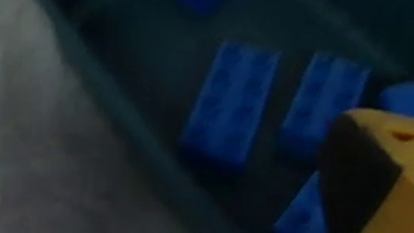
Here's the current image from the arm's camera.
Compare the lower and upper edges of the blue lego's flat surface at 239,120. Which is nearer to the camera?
lower
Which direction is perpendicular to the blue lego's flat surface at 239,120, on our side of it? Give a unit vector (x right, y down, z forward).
x=0.04, y=-0.54, z=-0.84
